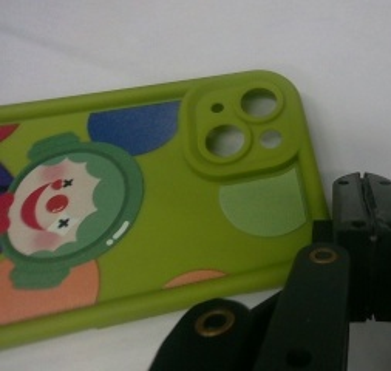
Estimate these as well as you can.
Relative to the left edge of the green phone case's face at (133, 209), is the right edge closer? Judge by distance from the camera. yes
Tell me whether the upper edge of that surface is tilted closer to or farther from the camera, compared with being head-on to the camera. farther
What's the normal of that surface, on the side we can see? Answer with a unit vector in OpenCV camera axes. (-0.28, -0.39, -0.88)
